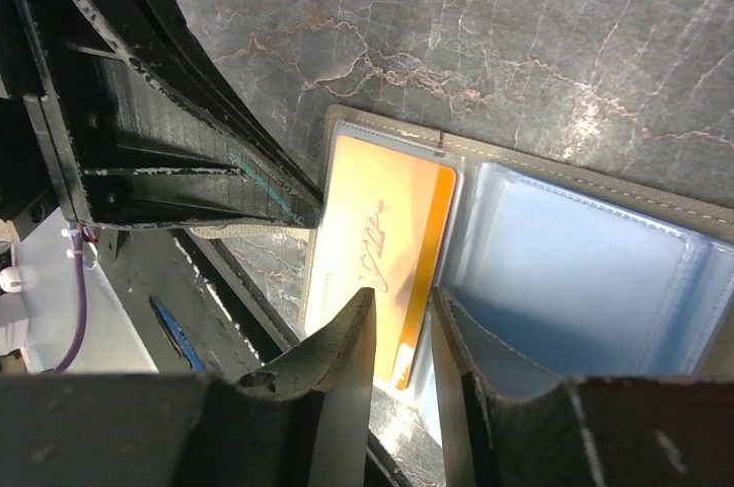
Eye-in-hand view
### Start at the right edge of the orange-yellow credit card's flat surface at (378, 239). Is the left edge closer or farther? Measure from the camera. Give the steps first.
Normal (right, down, forward): x=-0.68, y=0.12, z=-0.73
Result: farther

